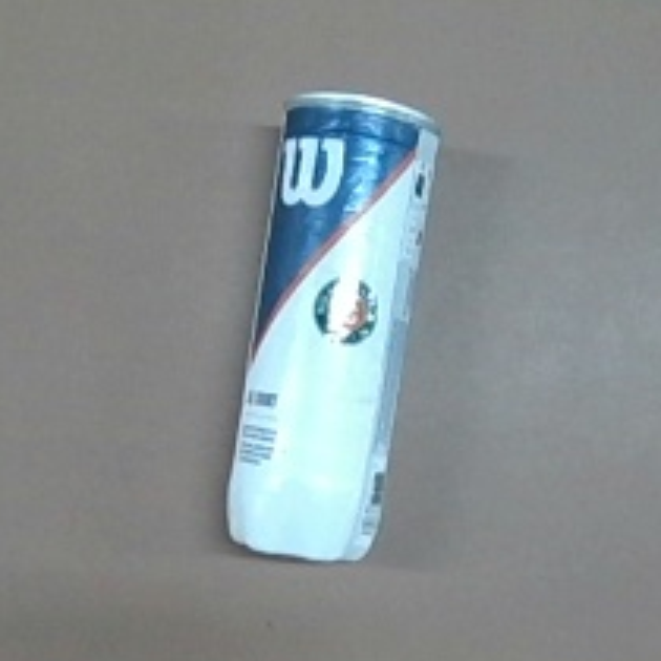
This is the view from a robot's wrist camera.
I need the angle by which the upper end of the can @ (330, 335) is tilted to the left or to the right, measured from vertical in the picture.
To the right by 9 deg.
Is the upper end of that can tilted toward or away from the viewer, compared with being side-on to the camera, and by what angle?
Away from the viewer by 3 deg.
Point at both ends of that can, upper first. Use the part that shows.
(368, 97) and (294, 557)
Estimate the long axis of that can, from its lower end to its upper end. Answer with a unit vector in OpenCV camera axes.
(0.17, -0.98, 0.06)
